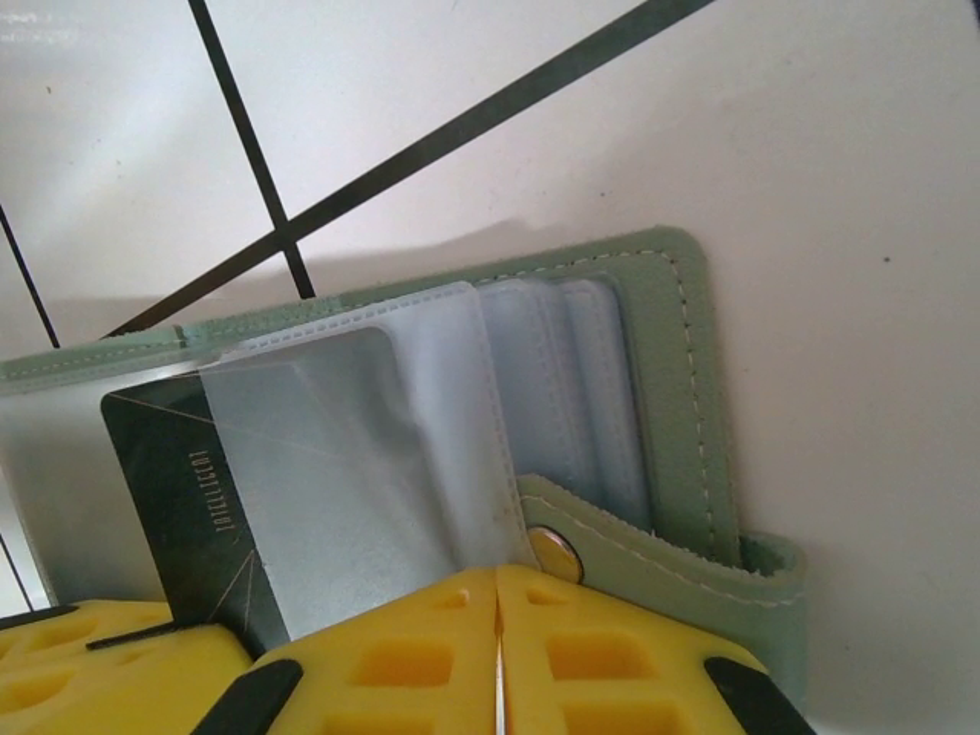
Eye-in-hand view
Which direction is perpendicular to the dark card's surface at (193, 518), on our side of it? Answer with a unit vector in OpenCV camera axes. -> (-0.18, 0.24, -0.95)
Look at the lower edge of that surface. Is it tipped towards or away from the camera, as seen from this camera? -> Away from the camera.
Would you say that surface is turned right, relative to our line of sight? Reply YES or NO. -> NO
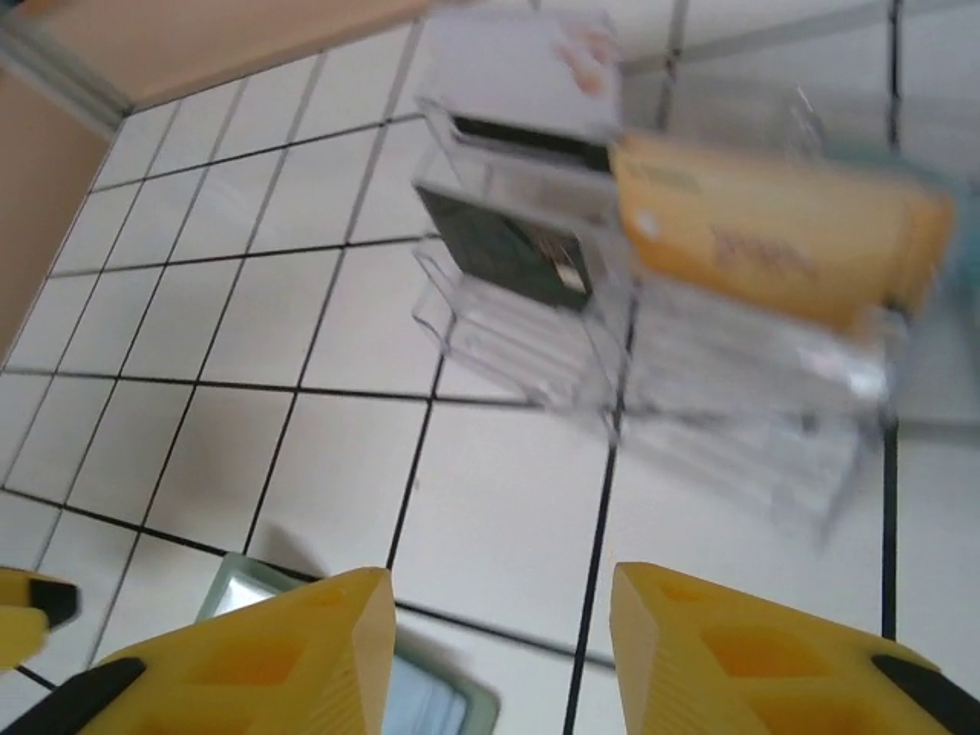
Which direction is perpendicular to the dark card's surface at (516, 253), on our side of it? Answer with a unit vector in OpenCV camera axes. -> (-0.61, 0.73, -0.31)
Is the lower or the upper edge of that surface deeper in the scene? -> The lower edge.
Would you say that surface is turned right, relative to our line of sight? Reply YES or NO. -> NO
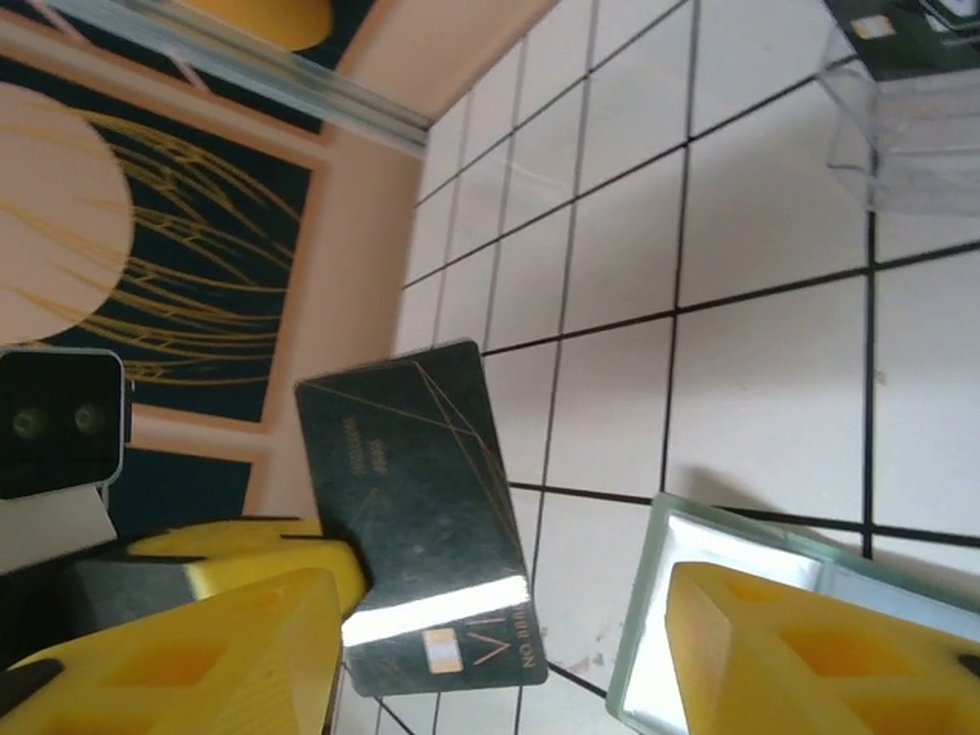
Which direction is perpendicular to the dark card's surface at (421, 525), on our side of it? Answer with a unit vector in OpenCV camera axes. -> (-0.27, 0.02, -0.96)
